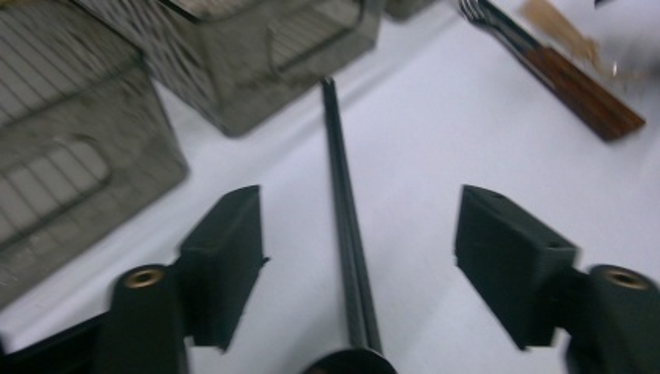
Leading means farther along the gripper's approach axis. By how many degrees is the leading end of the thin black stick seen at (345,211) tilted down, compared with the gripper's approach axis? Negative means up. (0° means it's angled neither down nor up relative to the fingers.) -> -40
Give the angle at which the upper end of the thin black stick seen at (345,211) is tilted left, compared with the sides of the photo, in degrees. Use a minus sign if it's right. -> 8
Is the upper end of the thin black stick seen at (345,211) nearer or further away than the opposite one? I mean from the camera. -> further away
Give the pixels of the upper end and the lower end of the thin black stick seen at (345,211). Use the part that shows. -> (326,78) and (365,353)
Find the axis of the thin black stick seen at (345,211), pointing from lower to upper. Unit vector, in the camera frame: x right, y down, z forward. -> (-0.10, -0.84, 0.54)
